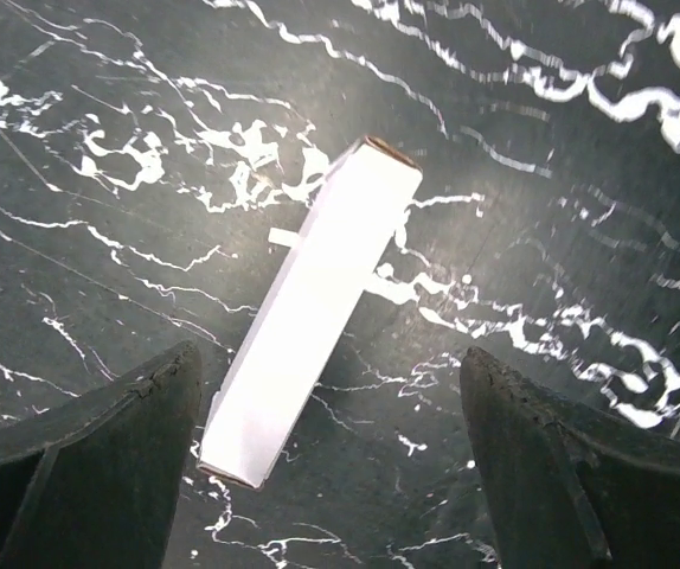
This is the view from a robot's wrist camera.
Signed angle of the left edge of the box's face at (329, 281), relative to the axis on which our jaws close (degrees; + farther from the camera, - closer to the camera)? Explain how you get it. Normal (right, down, forward): x=0.05, y=0.04, z=-1.00
Line between the fingertips: x=1.00, y=0.00, z=0.01
Result: -3
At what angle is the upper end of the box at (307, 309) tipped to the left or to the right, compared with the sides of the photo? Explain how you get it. Ends: upper (394, 148); lower (217, 477)
Result: 28 deg right.
